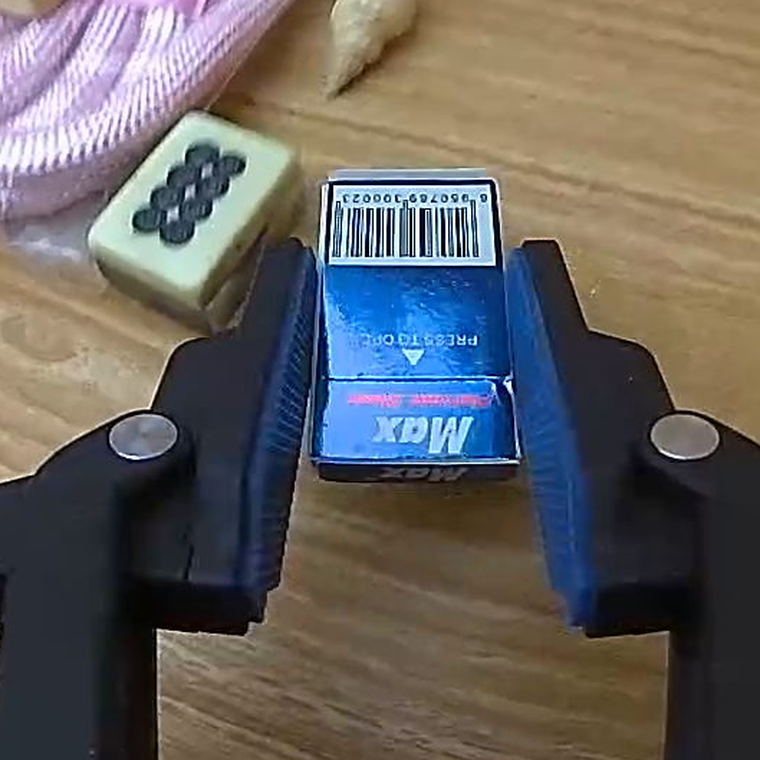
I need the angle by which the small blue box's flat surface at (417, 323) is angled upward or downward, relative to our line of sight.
32 deg up

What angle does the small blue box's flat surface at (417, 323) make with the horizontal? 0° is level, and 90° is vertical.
3 deg

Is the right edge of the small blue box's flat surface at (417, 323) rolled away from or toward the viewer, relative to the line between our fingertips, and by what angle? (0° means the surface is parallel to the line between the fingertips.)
0 deg

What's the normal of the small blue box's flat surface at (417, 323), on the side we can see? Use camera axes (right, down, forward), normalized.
x=-0.01, y=-0.47, z=-0.88

